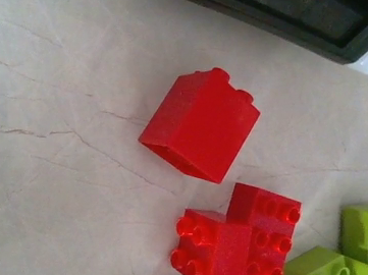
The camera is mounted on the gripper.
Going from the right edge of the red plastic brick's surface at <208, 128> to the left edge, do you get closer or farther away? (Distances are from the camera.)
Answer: Closer.
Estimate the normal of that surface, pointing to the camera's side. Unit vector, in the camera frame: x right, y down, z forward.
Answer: (0.46, 0.04, -0.89)
